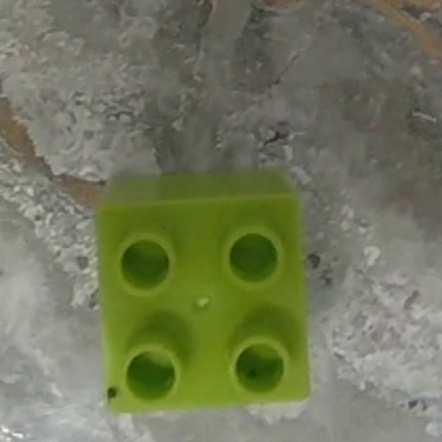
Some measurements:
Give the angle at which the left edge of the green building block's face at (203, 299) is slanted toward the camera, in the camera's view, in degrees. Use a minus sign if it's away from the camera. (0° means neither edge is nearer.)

2

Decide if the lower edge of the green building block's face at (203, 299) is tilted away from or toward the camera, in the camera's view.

away

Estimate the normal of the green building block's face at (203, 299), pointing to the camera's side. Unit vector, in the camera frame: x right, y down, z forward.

[0.05, 0.23, -0.97]

